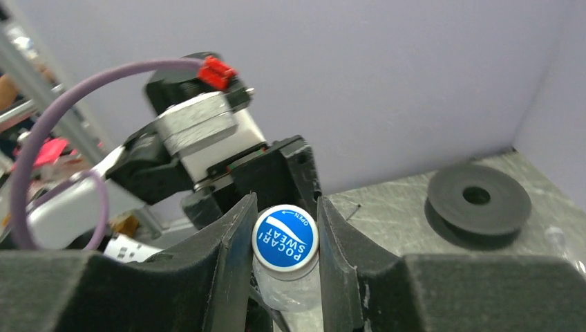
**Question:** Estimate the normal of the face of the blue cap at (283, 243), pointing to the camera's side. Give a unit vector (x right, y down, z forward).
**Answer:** [-0.13, -0.37, -0.92]

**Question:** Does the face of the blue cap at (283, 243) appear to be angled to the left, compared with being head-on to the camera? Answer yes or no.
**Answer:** Yes

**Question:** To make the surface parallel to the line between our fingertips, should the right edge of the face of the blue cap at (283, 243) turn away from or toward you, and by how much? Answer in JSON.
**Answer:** {"turn": "away", "degrees": 6}

